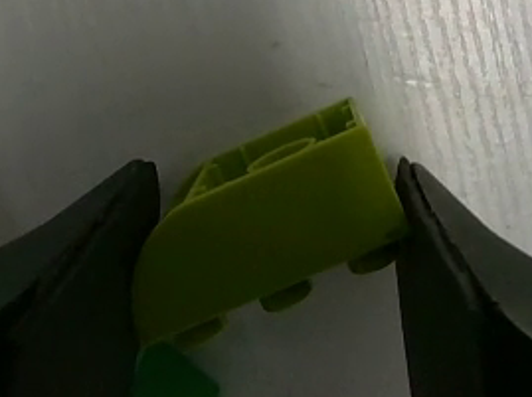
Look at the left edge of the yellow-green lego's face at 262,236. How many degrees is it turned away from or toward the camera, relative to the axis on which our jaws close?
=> Away by 3°
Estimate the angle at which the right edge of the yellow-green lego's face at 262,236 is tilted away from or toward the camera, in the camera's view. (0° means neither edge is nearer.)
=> Toward by 7°
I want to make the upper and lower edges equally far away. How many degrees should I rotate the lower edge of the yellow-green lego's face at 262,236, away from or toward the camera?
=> Turn it toward the camera by 9°
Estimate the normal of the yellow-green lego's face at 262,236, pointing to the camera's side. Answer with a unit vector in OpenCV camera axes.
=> [-0.12, 0.11, -0.99]
